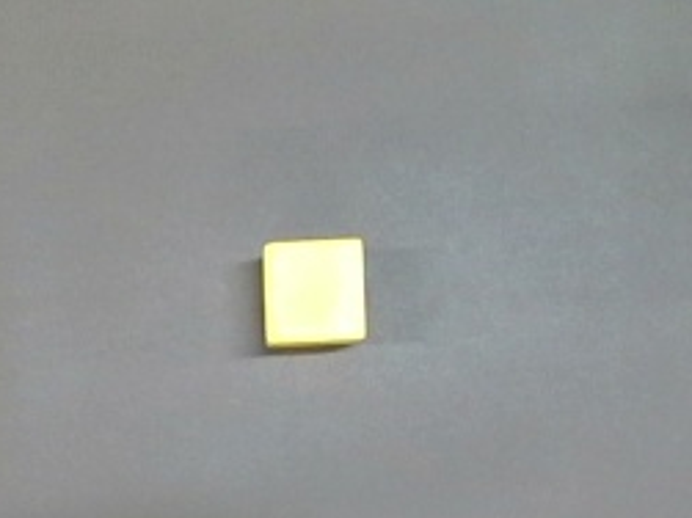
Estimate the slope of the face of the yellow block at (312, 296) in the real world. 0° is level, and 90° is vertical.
3°.
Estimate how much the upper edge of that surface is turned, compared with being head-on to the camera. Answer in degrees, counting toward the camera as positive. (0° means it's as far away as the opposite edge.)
-4
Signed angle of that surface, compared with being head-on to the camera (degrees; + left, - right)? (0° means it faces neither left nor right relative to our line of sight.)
0
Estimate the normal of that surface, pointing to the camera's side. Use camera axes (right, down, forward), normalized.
(0.04, -0.10, -0.99)
